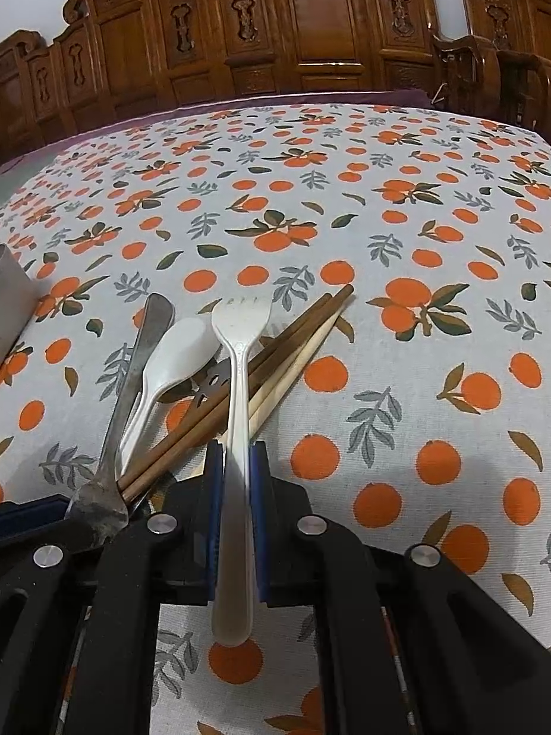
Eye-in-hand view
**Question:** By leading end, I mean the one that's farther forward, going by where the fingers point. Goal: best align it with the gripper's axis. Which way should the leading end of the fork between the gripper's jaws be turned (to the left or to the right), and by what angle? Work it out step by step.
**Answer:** Ends: upper [238, 297]; lower [236, 646]
Axis, lower to upper (right, down, forward): [-0.06, -0.77, 0.64]
Fingers: [-0.11, -0.27, 0.96]
Result: turn it 1 degree to the left

